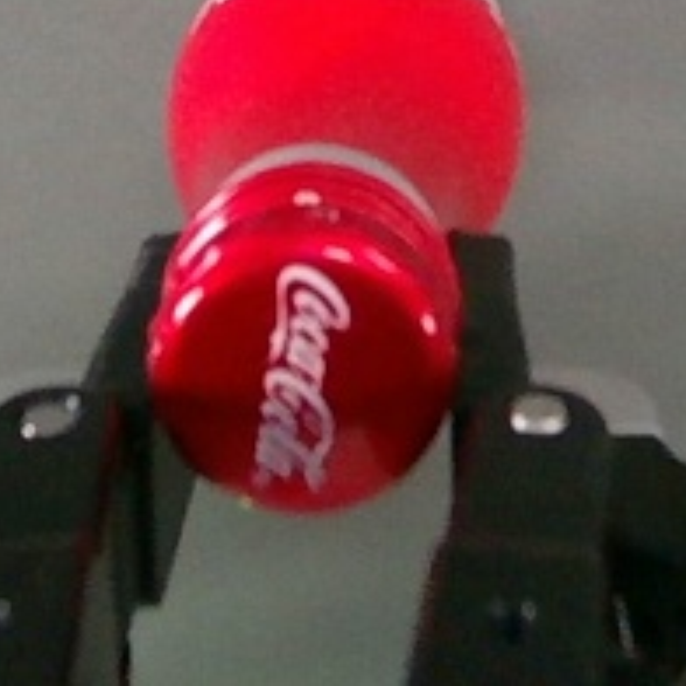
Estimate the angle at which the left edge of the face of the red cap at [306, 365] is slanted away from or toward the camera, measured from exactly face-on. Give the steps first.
Normal (right, down, forward): x=-0.04, y=0.45, z=-0.89
Result: away by 4 deg
